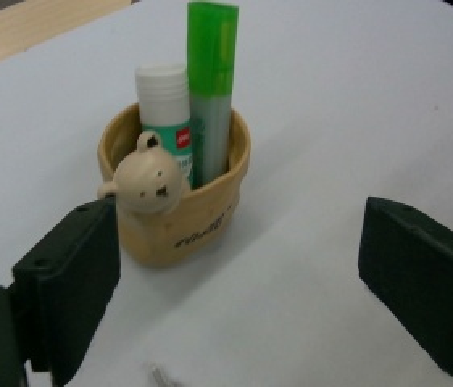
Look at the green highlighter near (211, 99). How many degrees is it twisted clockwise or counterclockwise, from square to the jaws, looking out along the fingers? Clockwise by 1 deg
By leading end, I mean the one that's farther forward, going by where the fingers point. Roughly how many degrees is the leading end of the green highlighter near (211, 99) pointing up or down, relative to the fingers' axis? Down by 74 deg
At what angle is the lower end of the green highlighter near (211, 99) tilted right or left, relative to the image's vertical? Left by 1 deg
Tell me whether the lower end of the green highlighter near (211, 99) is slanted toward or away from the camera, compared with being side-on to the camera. Away from the camera
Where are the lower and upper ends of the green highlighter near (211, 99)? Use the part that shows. (209, 186) and (213, 1)
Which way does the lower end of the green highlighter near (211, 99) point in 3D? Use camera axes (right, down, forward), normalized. (-0.04, 0.82, 0.57)
